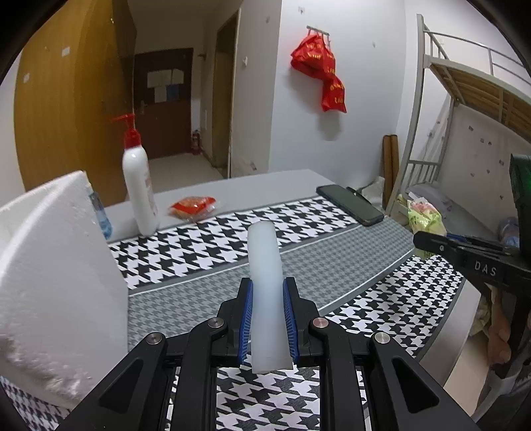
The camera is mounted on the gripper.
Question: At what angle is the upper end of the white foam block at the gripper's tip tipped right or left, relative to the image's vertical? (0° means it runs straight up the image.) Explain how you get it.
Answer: Ends: upper [263, 221]; lower [270, 372]
Result: Left by 3 degrees

